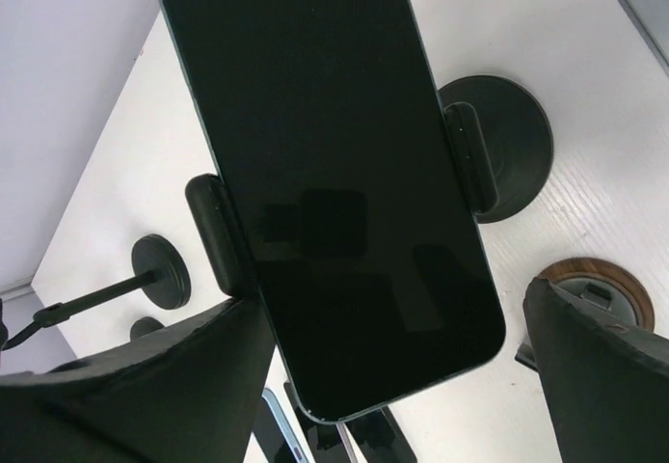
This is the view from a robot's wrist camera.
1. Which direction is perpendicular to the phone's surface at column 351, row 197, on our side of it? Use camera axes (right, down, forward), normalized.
[0.02, 0.03, -1.00]
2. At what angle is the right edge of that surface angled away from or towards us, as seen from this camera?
4 degrees away
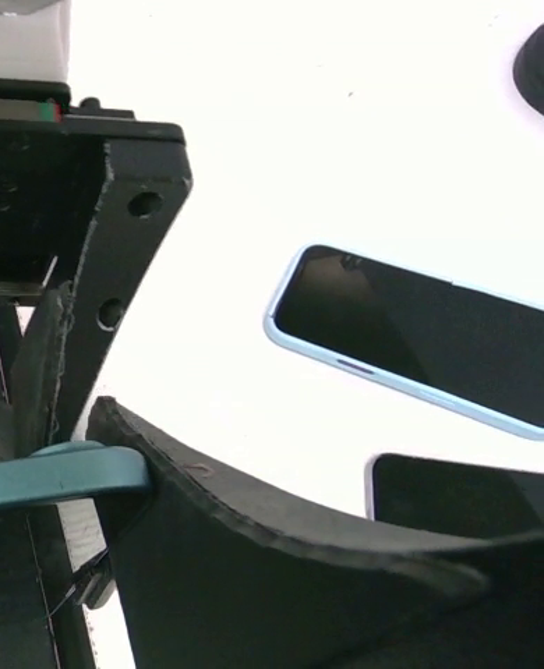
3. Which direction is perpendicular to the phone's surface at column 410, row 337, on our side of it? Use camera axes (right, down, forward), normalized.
[0.22, -0.44, -0.87]
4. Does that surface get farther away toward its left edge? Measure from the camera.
no
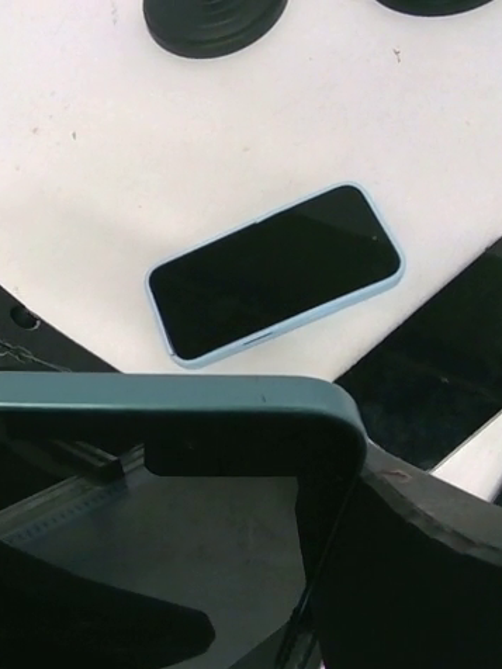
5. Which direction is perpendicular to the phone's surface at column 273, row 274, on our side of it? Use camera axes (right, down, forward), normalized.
[-0.12, -0.32, -0.94]
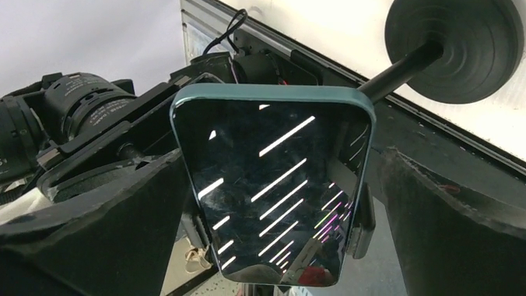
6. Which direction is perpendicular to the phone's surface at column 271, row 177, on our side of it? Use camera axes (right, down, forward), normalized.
[-0.10, 0.70, -0.71]
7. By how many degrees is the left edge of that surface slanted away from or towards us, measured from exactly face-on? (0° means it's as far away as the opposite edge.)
7 degrees away
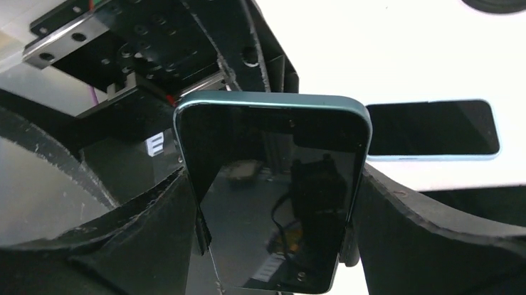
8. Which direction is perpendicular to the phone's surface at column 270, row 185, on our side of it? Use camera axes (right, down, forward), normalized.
[-0.12, 0.58, -0.81]
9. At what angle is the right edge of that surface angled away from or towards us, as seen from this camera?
7 degrees towards
